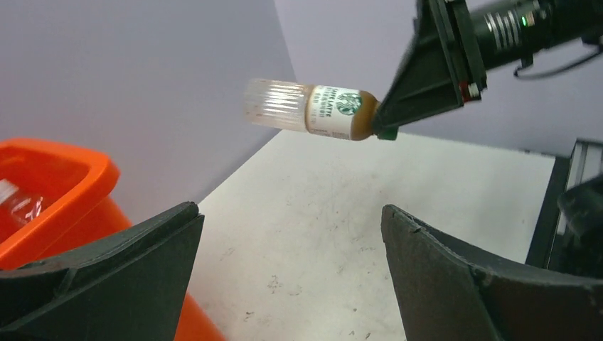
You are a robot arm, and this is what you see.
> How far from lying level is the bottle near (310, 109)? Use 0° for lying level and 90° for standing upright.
10°
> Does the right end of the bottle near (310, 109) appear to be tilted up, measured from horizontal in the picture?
nope
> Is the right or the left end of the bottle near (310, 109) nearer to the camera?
right
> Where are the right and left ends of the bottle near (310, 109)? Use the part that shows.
(376, 118) and (244, 100)
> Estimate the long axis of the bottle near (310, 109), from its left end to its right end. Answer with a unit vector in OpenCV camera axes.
(0.92, 0.20, -0.34)
